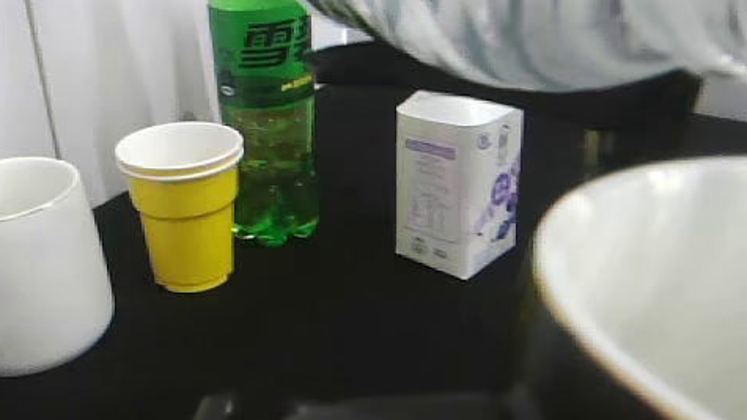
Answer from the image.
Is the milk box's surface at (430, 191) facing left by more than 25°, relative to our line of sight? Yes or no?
Yes

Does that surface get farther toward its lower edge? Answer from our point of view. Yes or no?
Yes

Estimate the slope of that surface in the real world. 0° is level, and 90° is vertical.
89°

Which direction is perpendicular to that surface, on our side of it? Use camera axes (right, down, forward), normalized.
(-0.64, 0.34, -0.69)

